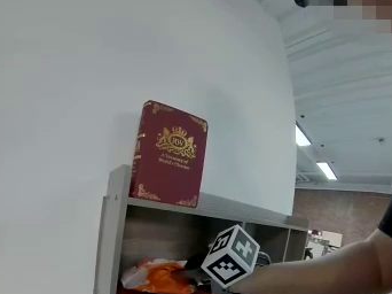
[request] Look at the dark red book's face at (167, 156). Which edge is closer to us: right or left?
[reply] the left edge
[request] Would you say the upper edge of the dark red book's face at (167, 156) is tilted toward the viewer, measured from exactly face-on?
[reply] no
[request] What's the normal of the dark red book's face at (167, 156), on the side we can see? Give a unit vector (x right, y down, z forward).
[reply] x=0.54, y=-0.26, z=-0.80
